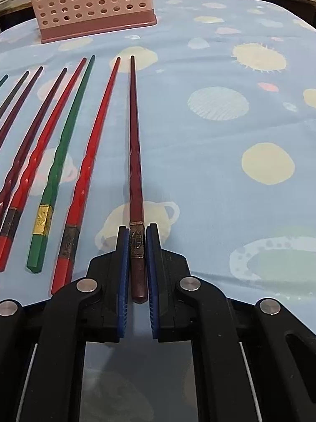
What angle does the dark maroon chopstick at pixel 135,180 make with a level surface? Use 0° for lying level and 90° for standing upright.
0°
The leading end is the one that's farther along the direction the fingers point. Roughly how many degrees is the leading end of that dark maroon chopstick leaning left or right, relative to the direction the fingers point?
2° left
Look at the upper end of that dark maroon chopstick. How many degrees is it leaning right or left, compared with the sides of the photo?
2° left
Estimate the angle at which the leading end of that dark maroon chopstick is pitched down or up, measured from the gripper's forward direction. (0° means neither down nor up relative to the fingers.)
35° up
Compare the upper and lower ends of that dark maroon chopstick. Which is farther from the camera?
the upper end
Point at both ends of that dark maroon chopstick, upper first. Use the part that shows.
132,56 and 139,303
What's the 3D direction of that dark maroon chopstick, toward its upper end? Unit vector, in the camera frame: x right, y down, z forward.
x=-0.07, y=-0.85, z=0.52
